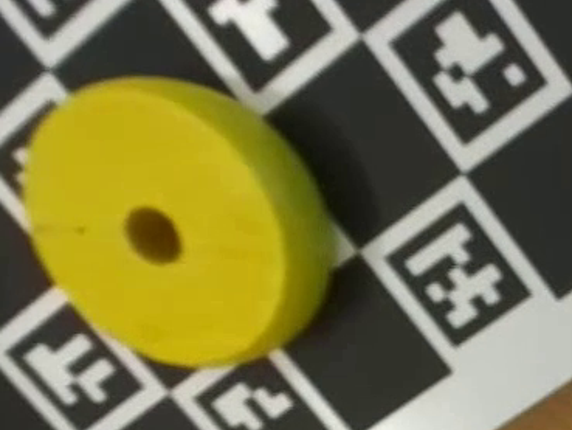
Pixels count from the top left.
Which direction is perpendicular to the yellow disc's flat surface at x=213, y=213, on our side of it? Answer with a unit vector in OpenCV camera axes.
x=-0.57, y=0.14, z=-0.81

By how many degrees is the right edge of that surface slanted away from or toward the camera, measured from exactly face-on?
37 degrees toward

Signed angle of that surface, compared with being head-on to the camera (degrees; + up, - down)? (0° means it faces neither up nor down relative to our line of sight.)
-11

